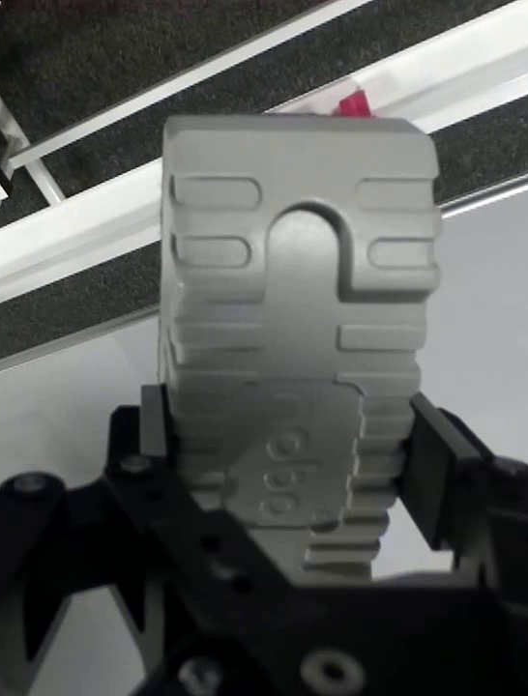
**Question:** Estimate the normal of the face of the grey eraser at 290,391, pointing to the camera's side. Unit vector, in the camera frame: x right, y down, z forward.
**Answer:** [0.19, 0.34, -0.92]

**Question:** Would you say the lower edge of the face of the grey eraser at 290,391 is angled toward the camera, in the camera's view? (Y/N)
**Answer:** N

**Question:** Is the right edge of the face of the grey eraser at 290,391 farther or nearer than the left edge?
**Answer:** Farther.

